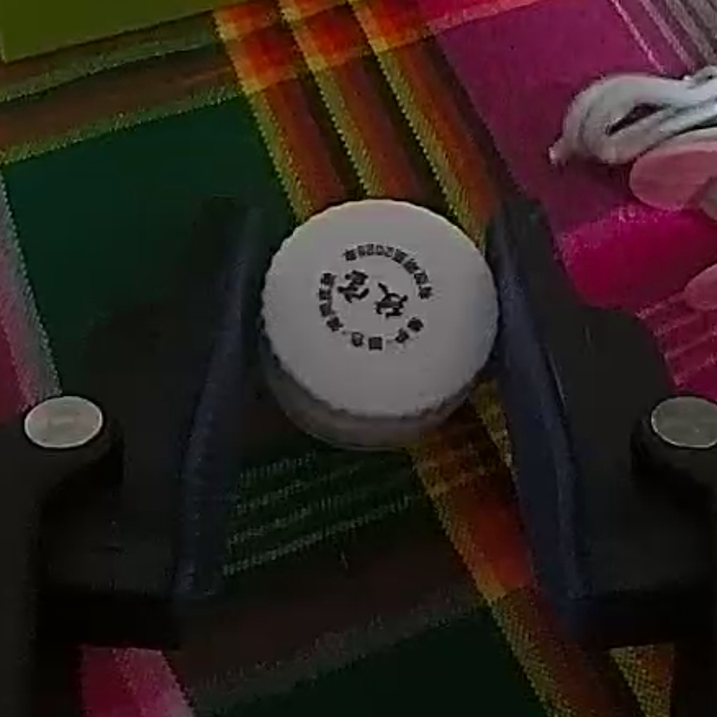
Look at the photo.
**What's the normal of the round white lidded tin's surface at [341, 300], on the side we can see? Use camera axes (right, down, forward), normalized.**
[0.08, -0.23, -0.97]

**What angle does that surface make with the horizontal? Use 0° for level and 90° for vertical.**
5°

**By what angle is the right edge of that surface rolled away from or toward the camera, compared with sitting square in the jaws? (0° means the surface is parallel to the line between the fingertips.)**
5° away

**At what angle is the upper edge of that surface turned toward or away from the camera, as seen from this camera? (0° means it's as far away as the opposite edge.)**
17° away

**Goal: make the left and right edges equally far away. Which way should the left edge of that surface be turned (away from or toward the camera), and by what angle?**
turn it 4° away from the camera

